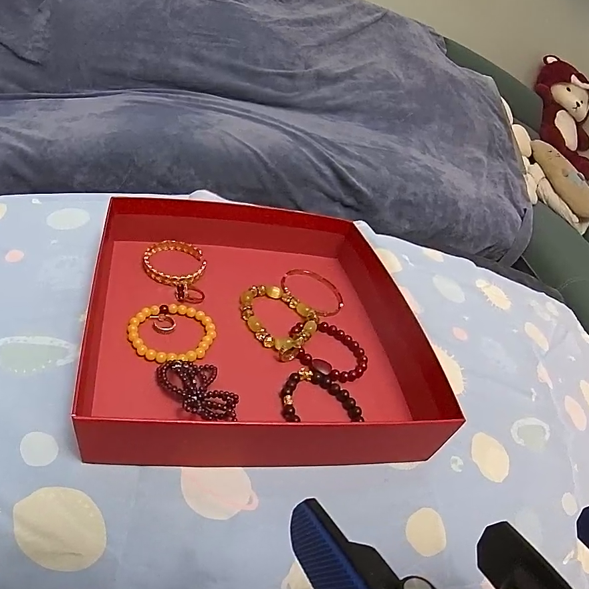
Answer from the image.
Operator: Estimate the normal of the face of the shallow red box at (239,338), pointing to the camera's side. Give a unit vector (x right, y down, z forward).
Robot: x=0.28, y=-0.77, z=-0.57
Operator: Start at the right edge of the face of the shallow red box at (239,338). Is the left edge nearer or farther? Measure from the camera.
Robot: Nearer.
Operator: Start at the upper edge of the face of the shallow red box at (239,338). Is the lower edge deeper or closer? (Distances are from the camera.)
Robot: Closer.
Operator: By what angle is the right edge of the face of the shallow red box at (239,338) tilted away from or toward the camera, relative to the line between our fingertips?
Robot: Toward by 1°.
